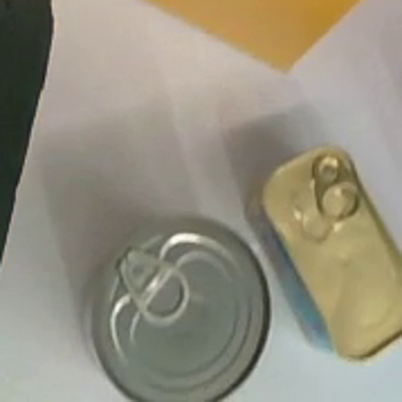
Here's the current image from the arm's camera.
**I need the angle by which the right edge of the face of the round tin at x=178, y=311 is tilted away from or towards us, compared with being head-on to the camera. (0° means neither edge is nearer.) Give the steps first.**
Normal (right, down, forward): x=0.15, y=-0.09, z=-0.99
Result: 7 degrees away from us

